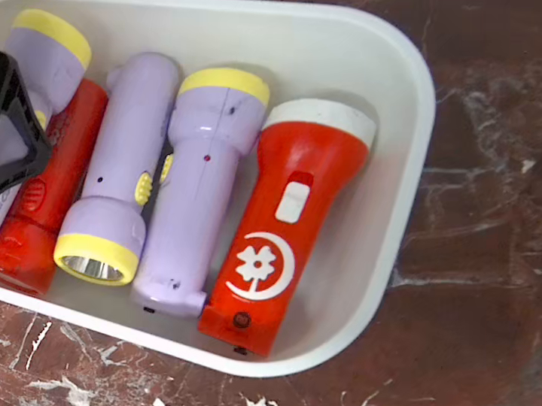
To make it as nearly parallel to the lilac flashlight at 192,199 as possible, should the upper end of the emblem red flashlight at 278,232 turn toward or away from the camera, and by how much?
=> turn it away from the camera by 4 deg
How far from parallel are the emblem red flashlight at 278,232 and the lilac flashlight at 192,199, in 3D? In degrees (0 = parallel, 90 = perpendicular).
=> 5 deg
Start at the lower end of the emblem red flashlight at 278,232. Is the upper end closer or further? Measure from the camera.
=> further
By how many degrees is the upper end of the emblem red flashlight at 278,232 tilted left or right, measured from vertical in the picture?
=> right by 22 deg
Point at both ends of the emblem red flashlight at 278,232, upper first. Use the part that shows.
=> 331,101 and 233,346
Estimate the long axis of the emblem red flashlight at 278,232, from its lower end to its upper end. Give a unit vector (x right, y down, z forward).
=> [0.30, -0.93, 0.23]
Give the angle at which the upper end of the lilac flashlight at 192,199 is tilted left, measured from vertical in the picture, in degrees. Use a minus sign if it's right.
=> -17
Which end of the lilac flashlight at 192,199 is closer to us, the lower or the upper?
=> the lower end
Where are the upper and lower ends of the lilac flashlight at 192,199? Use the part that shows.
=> 232,68 and 157,314
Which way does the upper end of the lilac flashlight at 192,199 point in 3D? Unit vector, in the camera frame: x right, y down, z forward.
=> [0.23, -0.93, 0.29]
